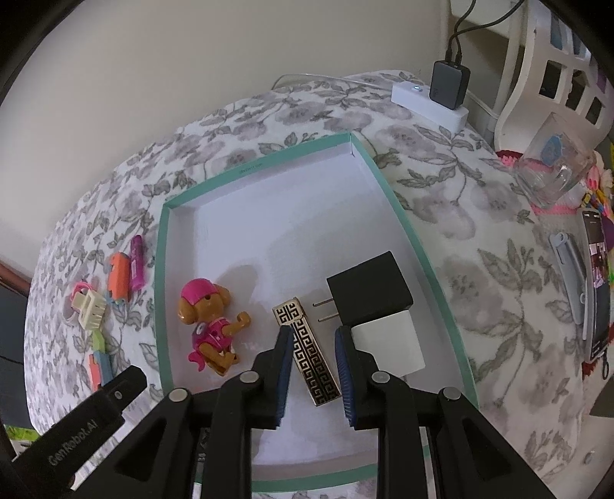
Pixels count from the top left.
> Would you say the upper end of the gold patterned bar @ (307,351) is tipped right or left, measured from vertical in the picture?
left
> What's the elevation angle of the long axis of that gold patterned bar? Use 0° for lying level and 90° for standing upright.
0°
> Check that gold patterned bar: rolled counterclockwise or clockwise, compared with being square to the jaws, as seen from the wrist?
counterclockwise
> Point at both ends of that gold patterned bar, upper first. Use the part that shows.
(287,300) and (328,401)
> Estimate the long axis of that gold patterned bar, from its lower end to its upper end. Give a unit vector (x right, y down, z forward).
x=-0.36, y=-0.80, z=0.48
